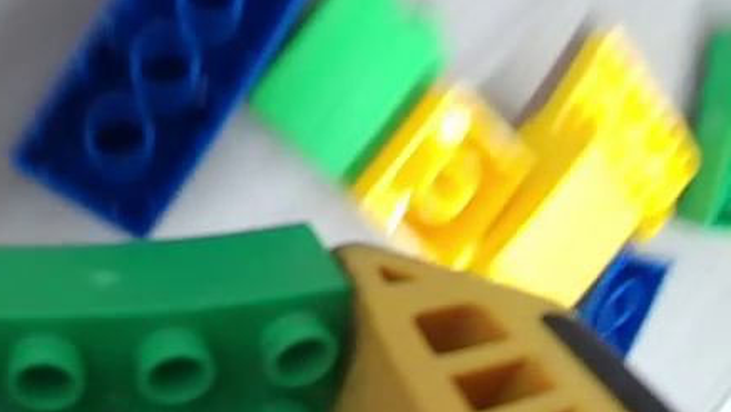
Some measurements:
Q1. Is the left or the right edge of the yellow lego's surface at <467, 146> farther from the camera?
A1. Right.

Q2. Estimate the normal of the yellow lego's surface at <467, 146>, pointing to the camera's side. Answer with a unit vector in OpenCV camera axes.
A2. (0.30, 0.31, -0.90)

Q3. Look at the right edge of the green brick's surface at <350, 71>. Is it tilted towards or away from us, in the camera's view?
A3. Away.

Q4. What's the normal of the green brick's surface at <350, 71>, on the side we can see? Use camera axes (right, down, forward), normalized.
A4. (0.37, 0.26, -0.89)

